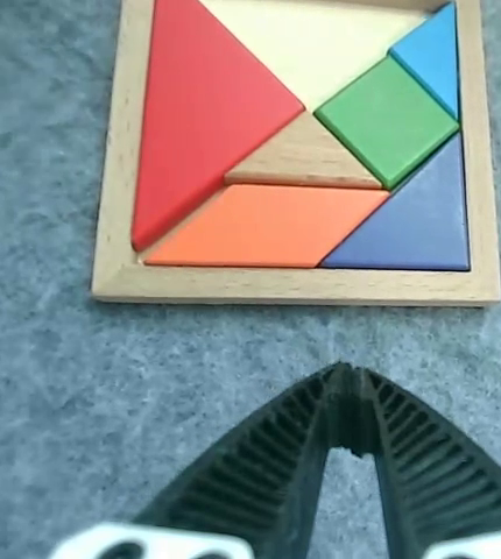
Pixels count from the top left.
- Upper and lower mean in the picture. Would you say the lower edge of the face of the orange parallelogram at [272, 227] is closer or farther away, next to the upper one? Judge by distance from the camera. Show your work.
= Normal (right, down, forward): [-0.07, -0.23, -0.97]
Result: Closer.
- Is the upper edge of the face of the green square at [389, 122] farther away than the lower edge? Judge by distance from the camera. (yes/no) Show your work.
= Normal (right, down, forward): [-0.06, -0.25, -0.97]
Result: Yes.
